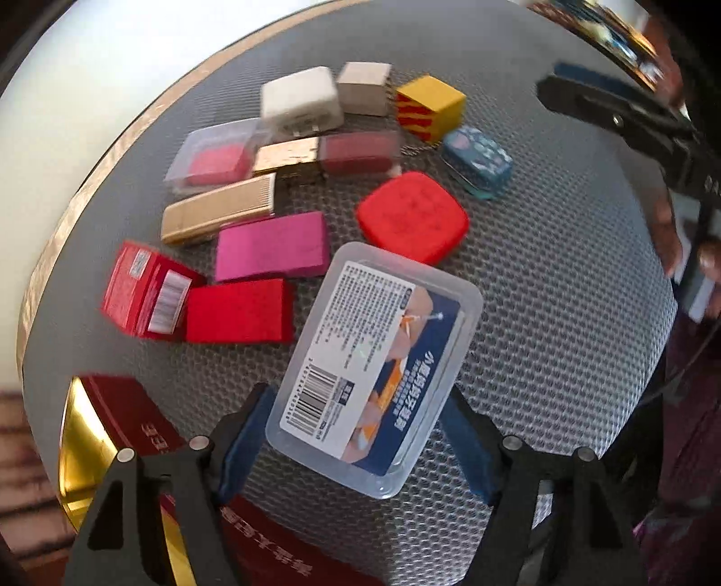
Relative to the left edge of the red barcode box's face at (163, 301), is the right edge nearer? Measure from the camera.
Nope.
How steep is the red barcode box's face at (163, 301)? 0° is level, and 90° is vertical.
86 deg.
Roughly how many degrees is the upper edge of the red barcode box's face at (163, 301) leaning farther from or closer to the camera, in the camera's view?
Closer to the camera by 12 deg.
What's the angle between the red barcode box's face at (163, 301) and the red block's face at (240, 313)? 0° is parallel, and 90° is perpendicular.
85 deg.
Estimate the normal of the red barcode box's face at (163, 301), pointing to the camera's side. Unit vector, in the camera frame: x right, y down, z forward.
[0.96, 0.18, -0.23]
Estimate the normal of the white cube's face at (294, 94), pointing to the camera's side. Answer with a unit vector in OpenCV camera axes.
[-0.04, -0.19, -0.98]
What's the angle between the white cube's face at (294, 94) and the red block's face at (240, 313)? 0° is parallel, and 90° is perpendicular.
3 deg.
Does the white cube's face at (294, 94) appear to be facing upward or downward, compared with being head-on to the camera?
Upward.
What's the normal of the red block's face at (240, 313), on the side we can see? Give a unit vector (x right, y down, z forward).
[-0.09, -0.22, -0.97]
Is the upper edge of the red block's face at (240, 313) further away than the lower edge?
Yep.
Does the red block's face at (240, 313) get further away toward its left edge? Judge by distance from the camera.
Yep.
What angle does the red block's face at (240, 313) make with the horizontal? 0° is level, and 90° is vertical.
1 deg.
